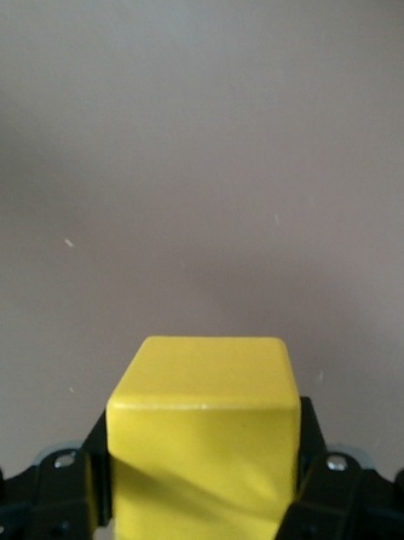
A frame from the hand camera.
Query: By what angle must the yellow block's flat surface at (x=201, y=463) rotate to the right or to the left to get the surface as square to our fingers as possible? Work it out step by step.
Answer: Normal (right, down, forward): (-0.07, 0.13, -0.99)
Fingers: (0.08, -0.15, 0.98)
Result: turn it left by 1 degree
